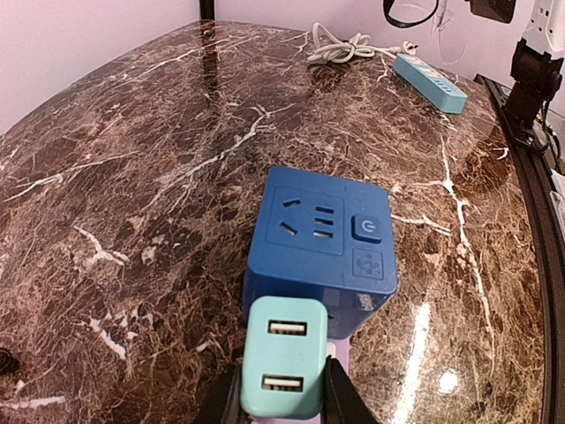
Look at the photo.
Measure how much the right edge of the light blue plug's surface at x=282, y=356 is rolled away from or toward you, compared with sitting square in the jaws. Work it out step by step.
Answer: Normal (right, down, forward): x=0.02, y=-0.58, z=-0.82
Line between the fingertips: x=1.00, y=-0.02, z=0.01
Result: away from me by 2°
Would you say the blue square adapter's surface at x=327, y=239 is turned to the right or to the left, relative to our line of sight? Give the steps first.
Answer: Normal (right, down, forward): x=0.10, y=-0.61, z=-0.79
Result: to the right
